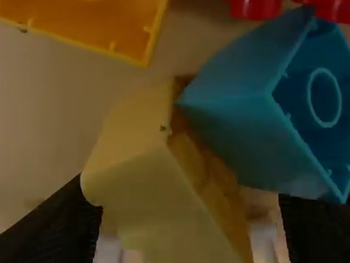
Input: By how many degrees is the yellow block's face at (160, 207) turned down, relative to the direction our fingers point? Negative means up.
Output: -4
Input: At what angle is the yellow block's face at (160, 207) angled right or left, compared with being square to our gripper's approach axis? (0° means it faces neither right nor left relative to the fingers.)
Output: 7° left
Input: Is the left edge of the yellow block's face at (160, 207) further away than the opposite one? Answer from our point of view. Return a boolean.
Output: true
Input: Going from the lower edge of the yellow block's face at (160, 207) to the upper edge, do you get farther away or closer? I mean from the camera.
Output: closer
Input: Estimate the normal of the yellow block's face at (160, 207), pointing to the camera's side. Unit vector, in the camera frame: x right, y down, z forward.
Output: (-0.17, 0.55, -0.82)
